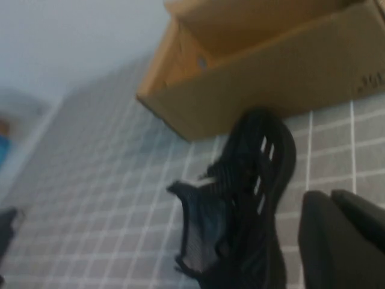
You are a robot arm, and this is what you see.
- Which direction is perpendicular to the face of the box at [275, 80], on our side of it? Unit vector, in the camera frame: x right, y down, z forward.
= (-0.17, 0.85, -0.50)
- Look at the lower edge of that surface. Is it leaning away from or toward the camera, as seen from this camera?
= away
